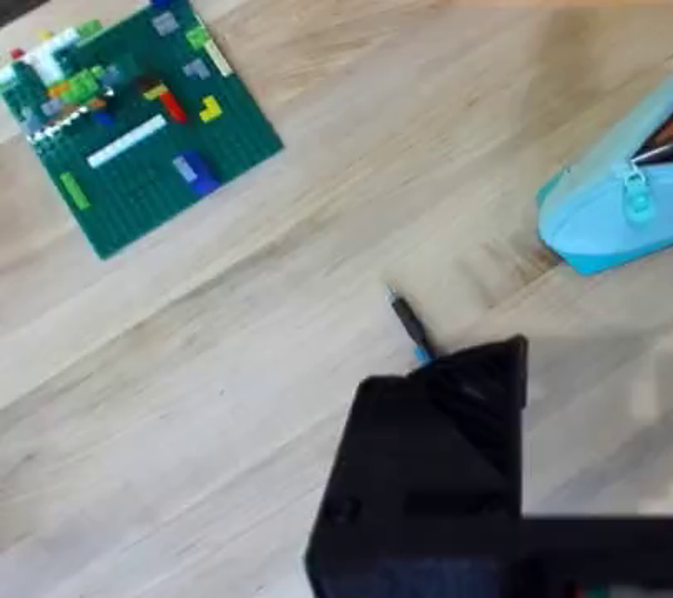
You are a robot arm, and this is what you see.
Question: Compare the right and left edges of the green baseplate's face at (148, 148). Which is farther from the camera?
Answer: the left edge

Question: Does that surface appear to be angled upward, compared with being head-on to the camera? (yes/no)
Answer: yes

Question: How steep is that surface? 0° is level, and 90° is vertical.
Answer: 2°

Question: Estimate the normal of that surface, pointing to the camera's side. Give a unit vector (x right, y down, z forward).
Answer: [-0.27, -0.11, -0.96]

